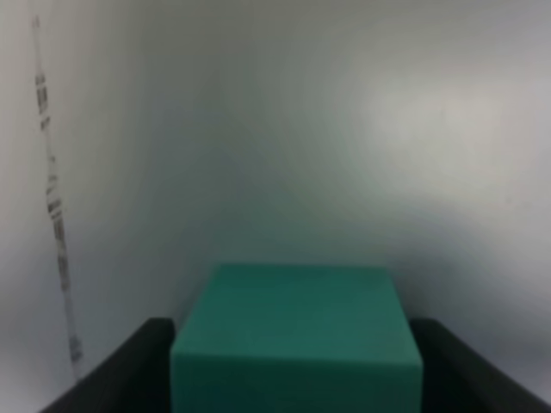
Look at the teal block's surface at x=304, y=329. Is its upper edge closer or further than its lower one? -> further
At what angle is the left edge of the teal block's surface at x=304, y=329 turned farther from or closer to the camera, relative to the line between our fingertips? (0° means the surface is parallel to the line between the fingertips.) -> 2° closer to the camera
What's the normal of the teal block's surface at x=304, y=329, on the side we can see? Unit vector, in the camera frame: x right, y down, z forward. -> (0.02, -0.96, -0.27)
